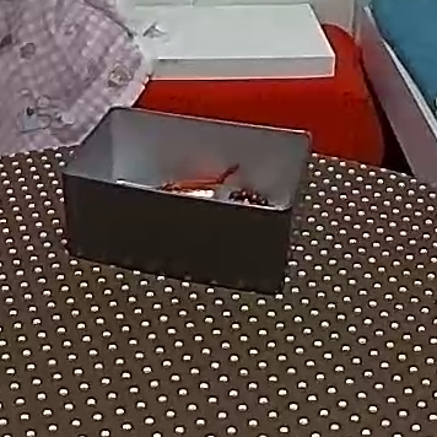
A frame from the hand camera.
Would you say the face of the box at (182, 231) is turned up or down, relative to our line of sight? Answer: down
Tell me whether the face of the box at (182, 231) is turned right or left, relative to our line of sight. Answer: left
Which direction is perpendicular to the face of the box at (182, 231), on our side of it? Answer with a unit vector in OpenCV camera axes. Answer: (-0.23, 0.59, -0.78)
